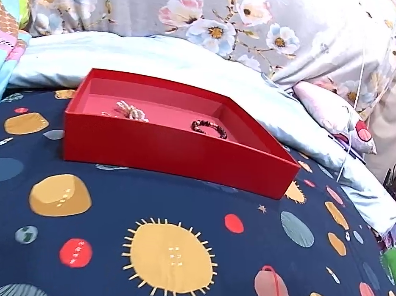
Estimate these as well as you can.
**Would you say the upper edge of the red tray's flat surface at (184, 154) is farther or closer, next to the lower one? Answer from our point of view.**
Closer.

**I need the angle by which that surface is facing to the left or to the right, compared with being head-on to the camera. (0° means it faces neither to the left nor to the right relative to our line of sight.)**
12° right.

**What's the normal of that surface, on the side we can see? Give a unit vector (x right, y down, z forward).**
(0.22, 0.48, -0.85)

